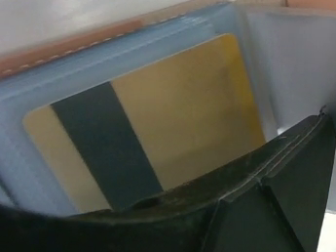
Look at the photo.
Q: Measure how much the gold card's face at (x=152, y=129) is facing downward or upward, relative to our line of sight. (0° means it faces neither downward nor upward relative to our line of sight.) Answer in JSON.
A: {"direction": "down", "degrees": 23}
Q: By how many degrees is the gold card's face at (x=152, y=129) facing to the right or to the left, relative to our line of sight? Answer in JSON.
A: {"direction": "right", "degrees": 22}
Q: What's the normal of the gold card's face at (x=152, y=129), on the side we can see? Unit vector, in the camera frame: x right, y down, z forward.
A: [0.37, 0.36, -0.86]
